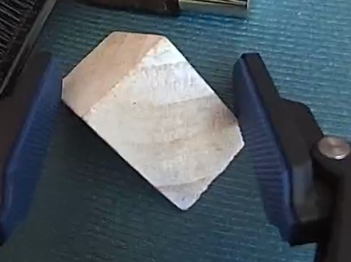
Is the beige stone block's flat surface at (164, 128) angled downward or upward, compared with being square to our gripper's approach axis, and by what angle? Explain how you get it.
Normal (right, down, forward): (0.41, 0.20, -0.89)
Fingers: (-0.06, -0.61, 0.79)
Result: 25 degrees up.
